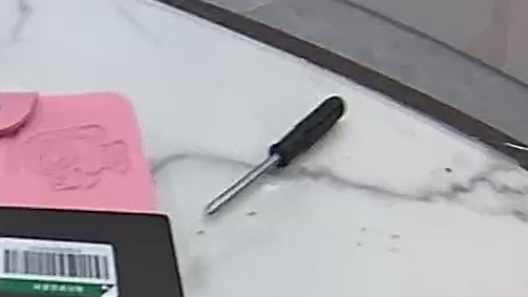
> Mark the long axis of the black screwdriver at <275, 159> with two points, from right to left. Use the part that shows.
<345, 102> and <204, 215>
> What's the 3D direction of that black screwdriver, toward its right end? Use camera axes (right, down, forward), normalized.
x=0.56, y=-0.42, z=0.71
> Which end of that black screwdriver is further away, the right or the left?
Right
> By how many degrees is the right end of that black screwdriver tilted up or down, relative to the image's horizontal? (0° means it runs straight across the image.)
Up by 39°
